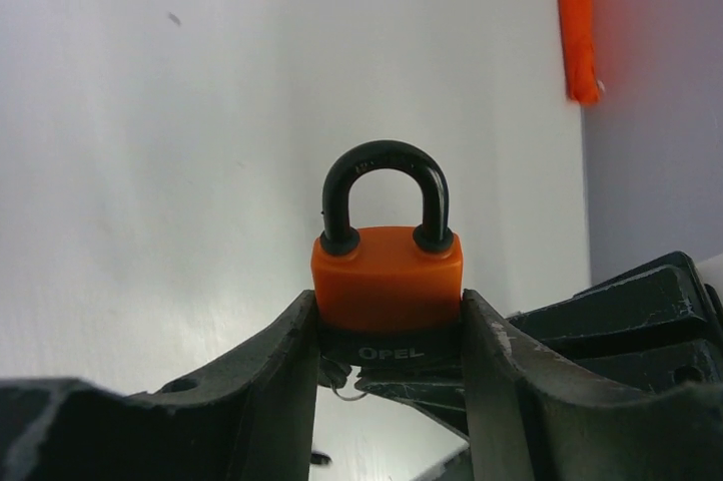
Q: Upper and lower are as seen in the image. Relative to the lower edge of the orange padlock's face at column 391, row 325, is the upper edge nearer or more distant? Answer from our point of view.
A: Nearer
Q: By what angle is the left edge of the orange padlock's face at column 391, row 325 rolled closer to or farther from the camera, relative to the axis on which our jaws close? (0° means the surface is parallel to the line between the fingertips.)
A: 2° closer
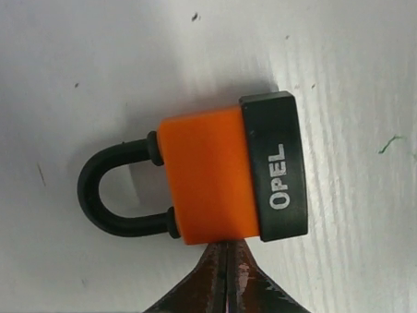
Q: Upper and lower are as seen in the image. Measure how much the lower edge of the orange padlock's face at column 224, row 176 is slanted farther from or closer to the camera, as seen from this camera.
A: 13° farther
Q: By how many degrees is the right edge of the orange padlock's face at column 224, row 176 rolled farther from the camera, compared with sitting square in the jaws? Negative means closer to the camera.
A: 0
